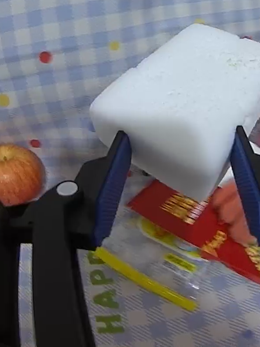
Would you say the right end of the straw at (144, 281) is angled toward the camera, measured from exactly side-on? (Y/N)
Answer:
Y
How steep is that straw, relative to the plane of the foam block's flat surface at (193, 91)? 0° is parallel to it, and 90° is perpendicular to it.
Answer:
4 deg.
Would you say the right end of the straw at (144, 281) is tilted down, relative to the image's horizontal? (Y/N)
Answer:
Y
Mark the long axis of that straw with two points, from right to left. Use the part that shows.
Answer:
(196, 308) and (95, 249)
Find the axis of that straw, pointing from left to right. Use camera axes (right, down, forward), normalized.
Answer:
x=0.79, y=0.46, z=-0.41
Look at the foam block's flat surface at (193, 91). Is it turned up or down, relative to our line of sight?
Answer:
Up.
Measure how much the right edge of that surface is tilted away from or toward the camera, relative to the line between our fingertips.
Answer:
Away from the camera by 2 deg.
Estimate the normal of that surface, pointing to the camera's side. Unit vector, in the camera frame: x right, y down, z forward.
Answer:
x=-0.09, y=-0.49, z=-0.87
